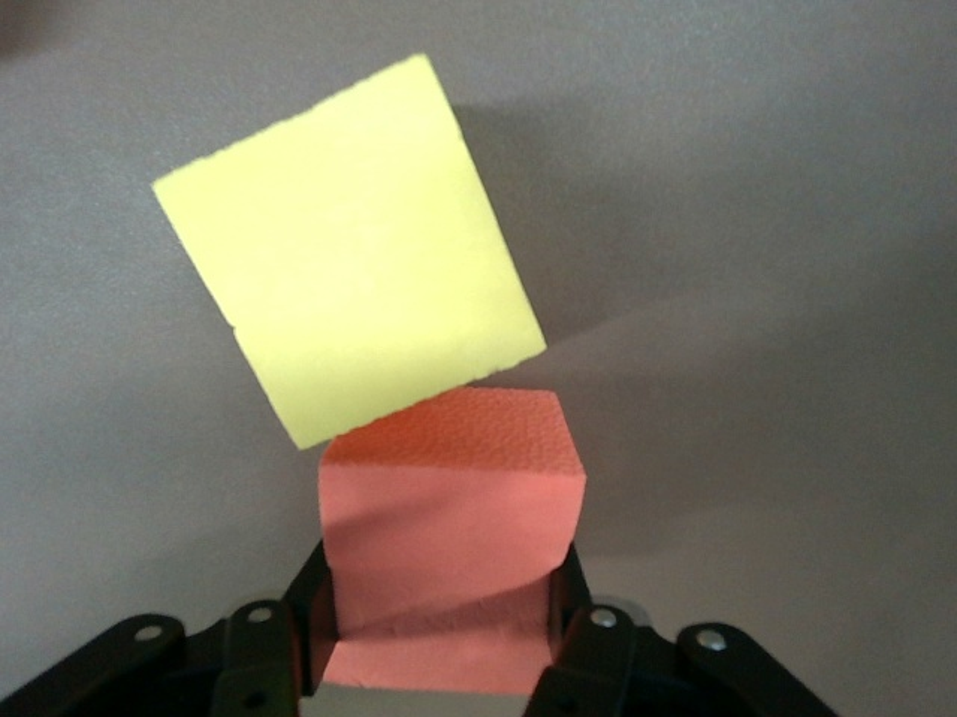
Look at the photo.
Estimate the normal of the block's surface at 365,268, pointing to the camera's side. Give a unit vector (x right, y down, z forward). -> [-0.01, 0.25, -0.97]
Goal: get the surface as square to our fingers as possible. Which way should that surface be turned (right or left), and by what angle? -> 0°
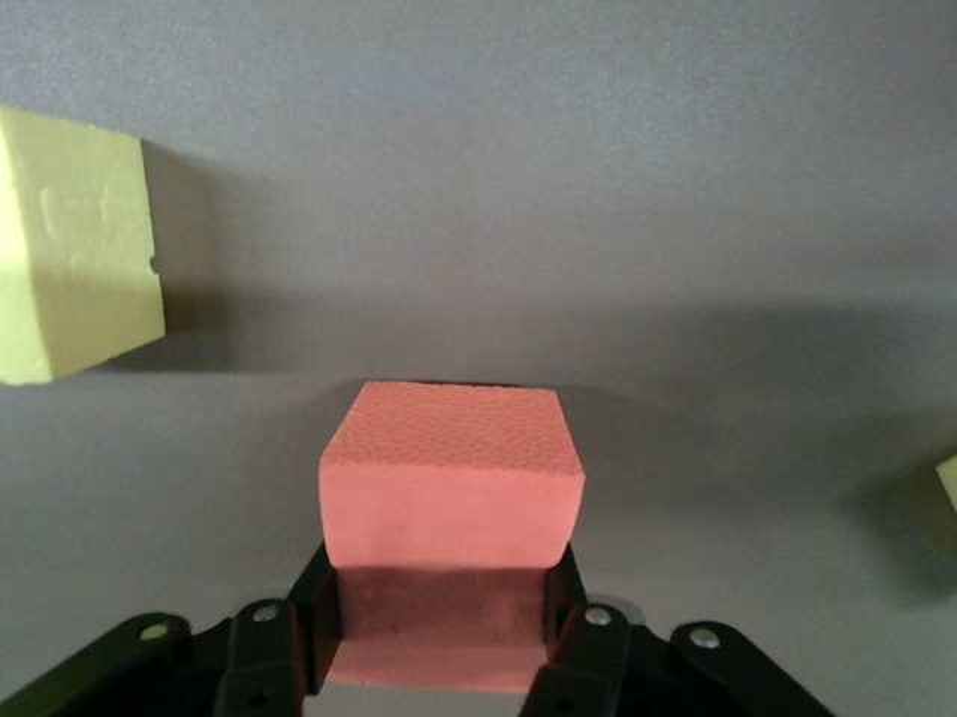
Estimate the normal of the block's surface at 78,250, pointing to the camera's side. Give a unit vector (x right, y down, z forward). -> [1.00, -0.02, 0.05]
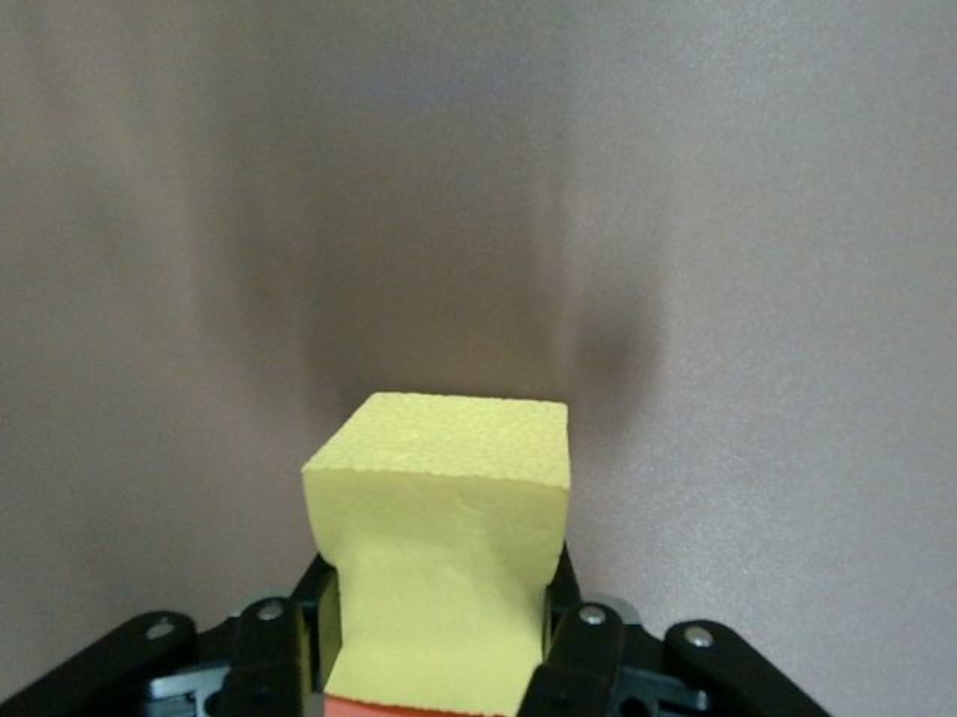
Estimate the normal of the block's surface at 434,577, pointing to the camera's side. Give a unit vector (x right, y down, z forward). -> [-0.13, 0.23, -0.96]
